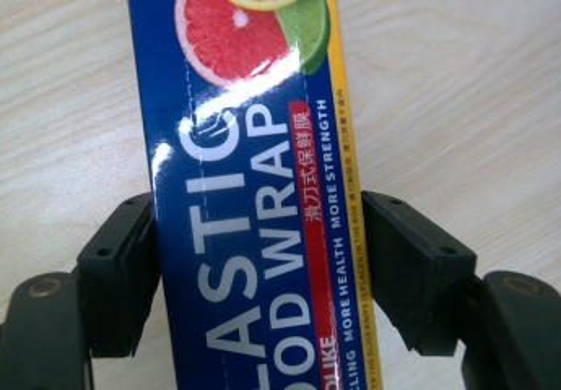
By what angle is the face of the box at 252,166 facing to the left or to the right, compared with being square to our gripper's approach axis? 1° right.
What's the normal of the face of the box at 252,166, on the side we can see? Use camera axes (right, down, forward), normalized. (0.17, -0.01, -0.98)
